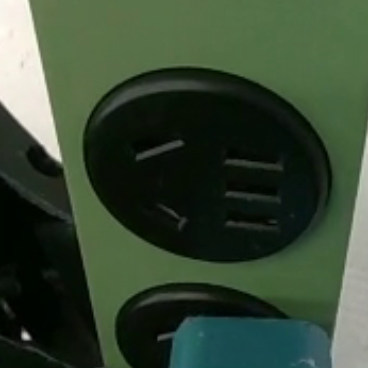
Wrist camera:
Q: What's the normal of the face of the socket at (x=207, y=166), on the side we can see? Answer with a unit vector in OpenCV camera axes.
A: [-0.20, 0.69, -0.70]
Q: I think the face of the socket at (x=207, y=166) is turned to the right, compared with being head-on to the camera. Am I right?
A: no
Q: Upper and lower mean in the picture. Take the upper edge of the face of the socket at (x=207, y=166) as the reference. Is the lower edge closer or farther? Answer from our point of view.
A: farther
